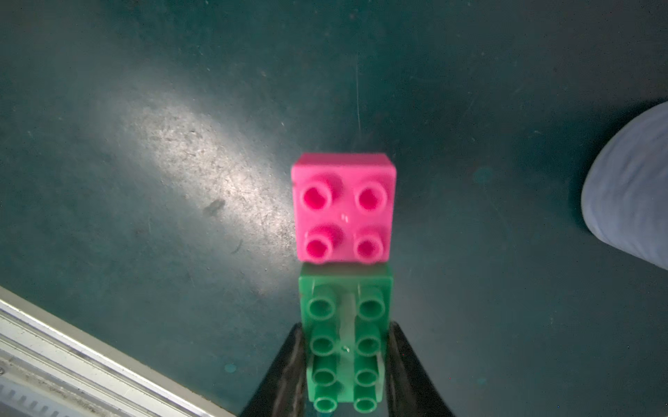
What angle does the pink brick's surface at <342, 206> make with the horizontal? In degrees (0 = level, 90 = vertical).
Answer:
7 degrees.
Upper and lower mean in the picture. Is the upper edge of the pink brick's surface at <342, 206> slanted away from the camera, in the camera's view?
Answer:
No.
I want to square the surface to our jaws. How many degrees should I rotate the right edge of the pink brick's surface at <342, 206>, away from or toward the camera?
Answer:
0 degrees.
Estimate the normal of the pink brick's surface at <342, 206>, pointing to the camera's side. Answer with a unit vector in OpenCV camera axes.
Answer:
(-0.02, 0.24, -0.97)
